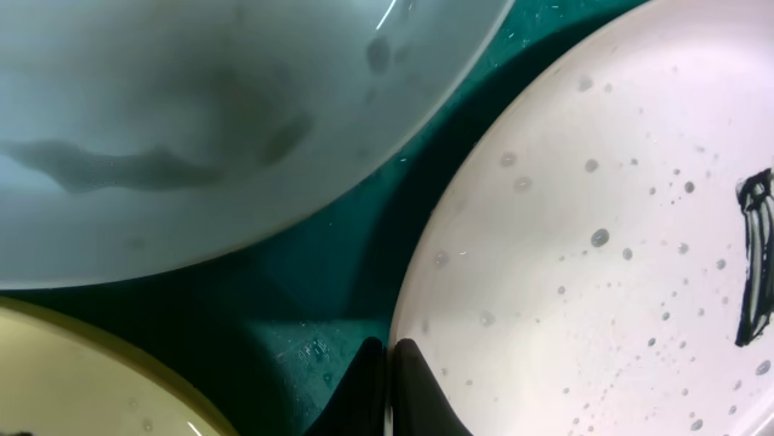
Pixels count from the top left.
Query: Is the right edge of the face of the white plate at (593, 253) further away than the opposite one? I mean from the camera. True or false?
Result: true
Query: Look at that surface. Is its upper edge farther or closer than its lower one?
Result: closer
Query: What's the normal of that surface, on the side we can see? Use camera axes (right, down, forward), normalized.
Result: x=0.23, y=0.23, z=-0.95
